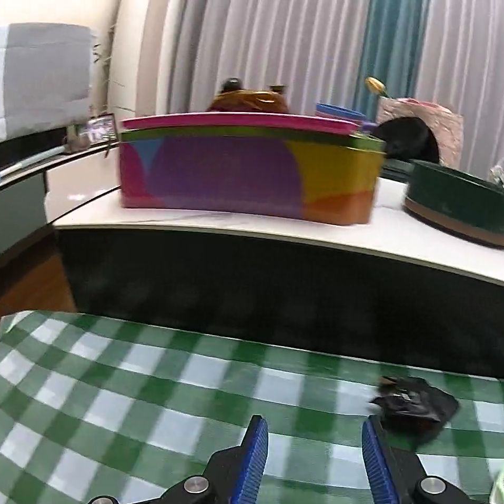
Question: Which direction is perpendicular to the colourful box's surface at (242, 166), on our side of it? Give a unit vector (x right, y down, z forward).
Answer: [-0.28, 0.42, -0.87]

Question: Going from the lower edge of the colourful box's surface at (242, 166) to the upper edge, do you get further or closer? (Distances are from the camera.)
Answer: closer

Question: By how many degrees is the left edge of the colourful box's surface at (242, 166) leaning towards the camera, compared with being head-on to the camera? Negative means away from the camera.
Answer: -19

